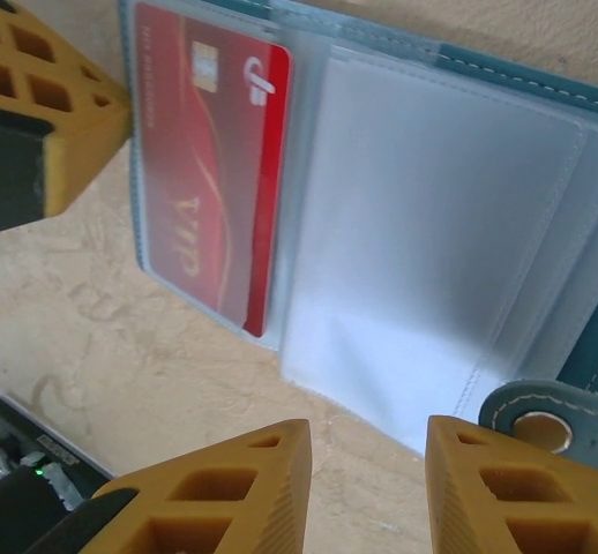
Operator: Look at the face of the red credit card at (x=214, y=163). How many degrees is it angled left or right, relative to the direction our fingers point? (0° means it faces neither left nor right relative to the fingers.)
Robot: 30° left.
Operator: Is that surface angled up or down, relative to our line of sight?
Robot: Down.
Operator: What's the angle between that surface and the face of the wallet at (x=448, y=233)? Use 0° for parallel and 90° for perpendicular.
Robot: 2°.
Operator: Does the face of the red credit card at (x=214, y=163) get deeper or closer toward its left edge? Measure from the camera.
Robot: Deeper.
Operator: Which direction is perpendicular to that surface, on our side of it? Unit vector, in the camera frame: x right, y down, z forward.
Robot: x=-0.62, y=0.36, z=-0.70
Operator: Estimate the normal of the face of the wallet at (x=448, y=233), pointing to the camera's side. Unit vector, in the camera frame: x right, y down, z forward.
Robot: x=-0.61, y=0.34, z=-0.72
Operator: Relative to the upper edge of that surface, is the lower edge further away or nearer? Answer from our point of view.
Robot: Further away.
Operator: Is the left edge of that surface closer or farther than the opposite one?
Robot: Farther.
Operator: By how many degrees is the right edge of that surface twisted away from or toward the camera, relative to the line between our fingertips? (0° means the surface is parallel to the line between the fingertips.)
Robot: 29° toward.
